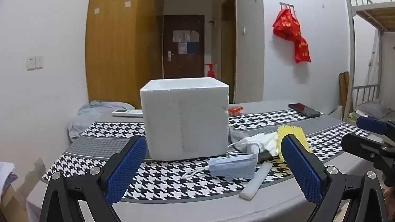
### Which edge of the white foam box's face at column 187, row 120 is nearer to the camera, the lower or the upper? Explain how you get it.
Normal (right, down, forward): [0.16, 0.29, -0.94]
Result: Upper

